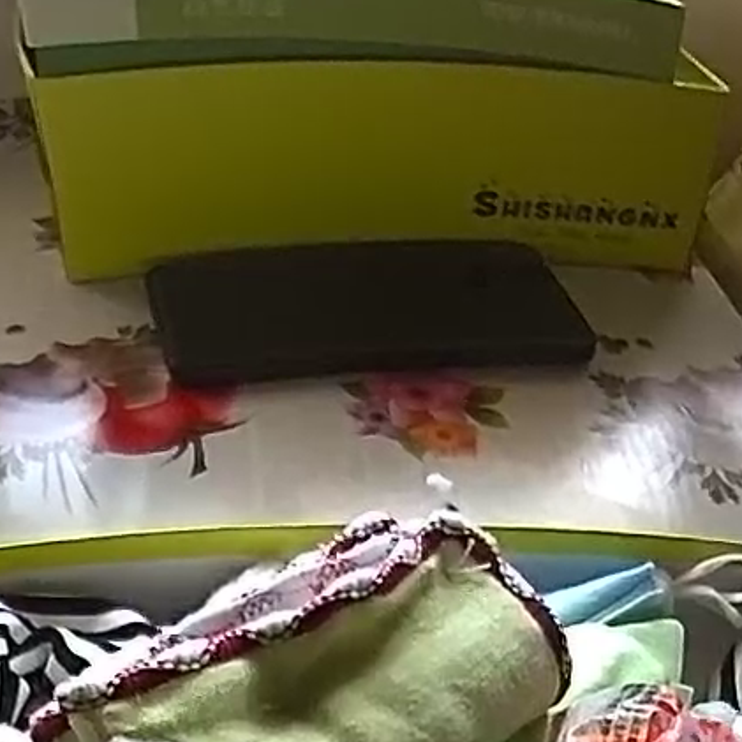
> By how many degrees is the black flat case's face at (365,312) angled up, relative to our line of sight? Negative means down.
55
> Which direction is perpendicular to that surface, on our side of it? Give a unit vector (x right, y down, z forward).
x=0.07, y=-0.78, z=-0.62
